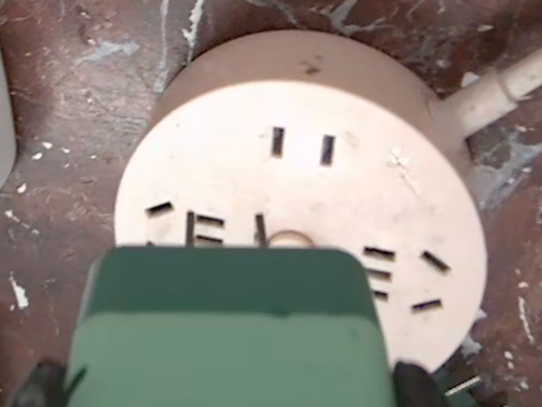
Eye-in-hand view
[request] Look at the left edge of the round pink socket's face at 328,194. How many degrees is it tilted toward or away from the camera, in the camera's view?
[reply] Away by 6°
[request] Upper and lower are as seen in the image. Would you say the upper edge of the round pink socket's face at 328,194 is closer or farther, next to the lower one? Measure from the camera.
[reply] Closer
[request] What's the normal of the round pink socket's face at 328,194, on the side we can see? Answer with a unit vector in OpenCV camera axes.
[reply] (-0.15, 0.59, -0.79)
